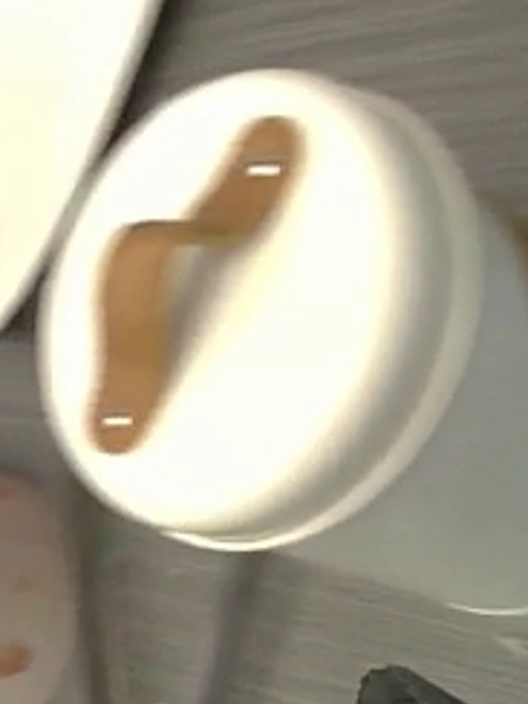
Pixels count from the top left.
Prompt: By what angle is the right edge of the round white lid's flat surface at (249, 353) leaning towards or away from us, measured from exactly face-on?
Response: 31 degrees towards us.

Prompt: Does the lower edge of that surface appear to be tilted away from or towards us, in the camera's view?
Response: Towards us.

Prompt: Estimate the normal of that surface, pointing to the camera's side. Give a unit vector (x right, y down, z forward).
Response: [-0.49, -0.18, -0.85]

